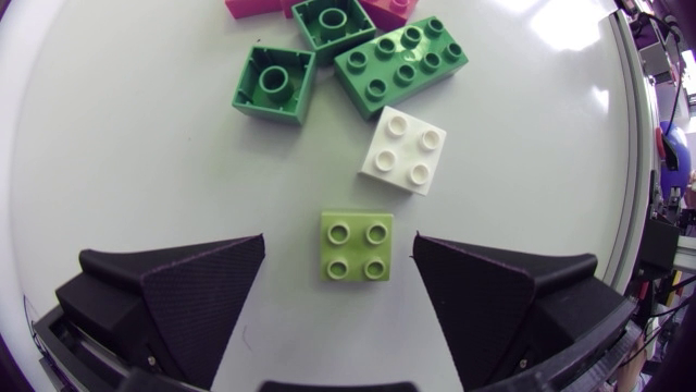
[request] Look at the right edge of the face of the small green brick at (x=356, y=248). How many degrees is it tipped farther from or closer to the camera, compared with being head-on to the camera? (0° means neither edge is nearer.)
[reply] Farther by 3 deg.
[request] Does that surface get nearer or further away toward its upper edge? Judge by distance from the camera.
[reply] Nearer.
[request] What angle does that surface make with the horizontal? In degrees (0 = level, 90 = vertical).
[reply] 3 deg.
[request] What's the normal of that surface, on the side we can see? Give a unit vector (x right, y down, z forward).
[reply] (0.02, 0.11, -0.99)
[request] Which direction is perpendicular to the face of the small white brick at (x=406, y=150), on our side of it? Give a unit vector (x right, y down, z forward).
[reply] (0.04, 0.08, -1.00)
